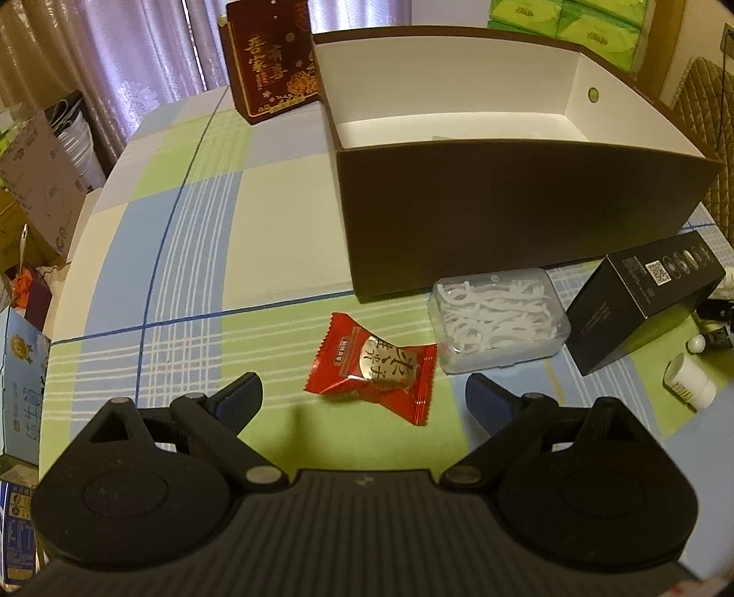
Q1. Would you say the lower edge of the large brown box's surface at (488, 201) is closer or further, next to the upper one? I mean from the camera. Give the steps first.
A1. Normal (right, down, forward): x=0.16, y=0.84, z=-0.53
Result: Further

